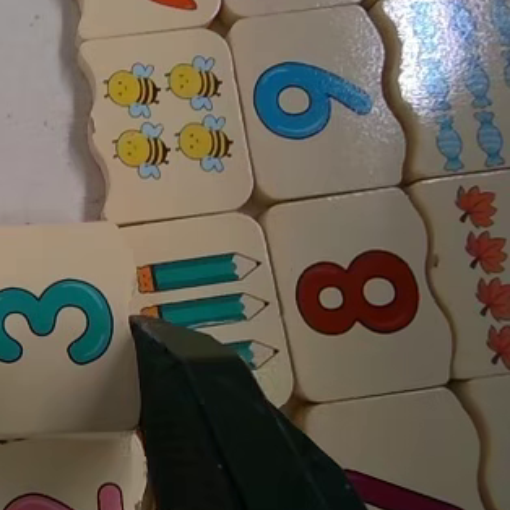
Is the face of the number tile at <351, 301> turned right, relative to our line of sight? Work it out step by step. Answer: Normal (right, down, forward): [0.34, -0.17, -0.92]
Result: Yes
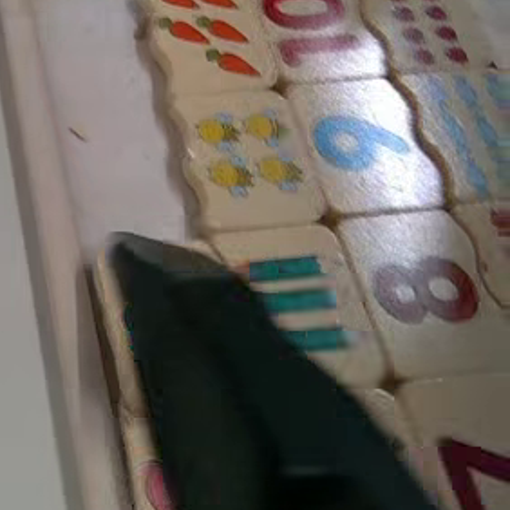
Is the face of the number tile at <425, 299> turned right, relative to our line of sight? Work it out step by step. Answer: Normal (right, down, forward): [0.36, -0.38, -0.85]
Result: Yes
